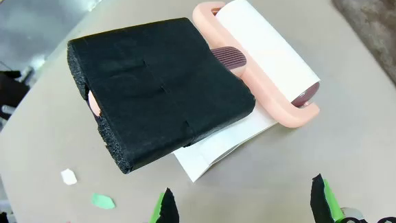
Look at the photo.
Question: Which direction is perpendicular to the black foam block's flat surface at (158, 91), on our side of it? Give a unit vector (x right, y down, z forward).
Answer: x=0.34, y=-0.50, z=-0.79

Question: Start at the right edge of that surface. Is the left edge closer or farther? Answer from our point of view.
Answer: Closer.

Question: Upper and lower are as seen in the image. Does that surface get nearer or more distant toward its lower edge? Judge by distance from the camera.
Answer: Nearer.

